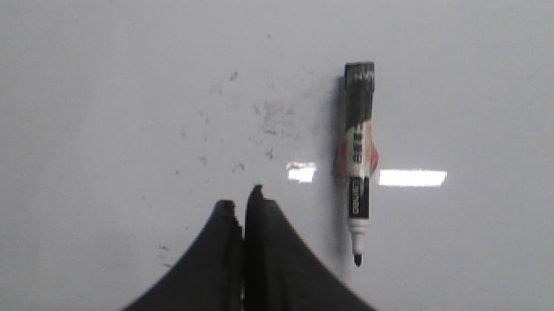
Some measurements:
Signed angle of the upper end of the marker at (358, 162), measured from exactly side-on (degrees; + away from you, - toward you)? 5
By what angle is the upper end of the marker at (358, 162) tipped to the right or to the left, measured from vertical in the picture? 0°.
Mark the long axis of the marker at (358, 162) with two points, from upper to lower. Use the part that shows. (359, 63) and (358, 265)
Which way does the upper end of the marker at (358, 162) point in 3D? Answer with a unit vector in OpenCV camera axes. [0.03, -1.00, 0.09]
